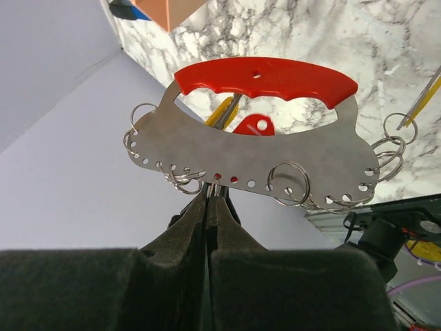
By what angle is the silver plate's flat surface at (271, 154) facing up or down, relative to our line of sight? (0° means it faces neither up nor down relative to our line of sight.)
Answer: Up by 16 degrees
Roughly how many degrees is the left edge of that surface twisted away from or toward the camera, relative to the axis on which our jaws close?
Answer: Away by 15 degrees
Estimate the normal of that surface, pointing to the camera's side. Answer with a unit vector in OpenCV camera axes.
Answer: (-0.25, -0.24, -0.94)
